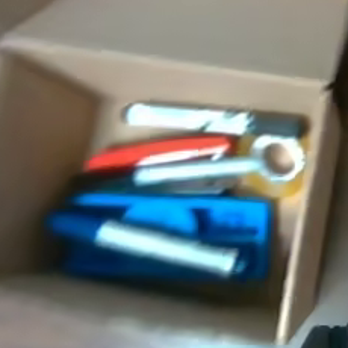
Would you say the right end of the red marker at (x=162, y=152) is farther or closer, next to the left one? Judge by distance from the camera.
Closer
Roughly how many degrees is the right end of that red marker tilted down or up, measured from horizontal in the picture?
Up by 7 degrees
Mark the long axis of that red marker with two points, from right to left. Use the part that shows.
(x=236, y=143) and (x=82, y=161)
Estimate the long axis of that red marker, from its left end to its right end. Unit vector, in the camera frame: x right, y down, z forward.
(0.92, -0.11, -0.37)
